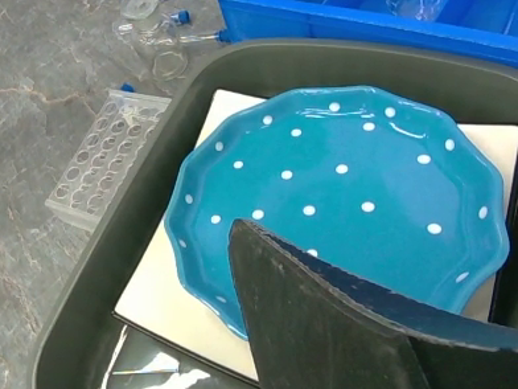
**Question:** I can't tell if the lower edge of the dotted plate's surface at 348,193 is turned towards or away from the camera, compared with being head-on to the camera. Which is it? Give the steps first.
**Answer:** Normal (right, down, forward): (-0.18, -0.54, -0.82)
Result: towards the camera

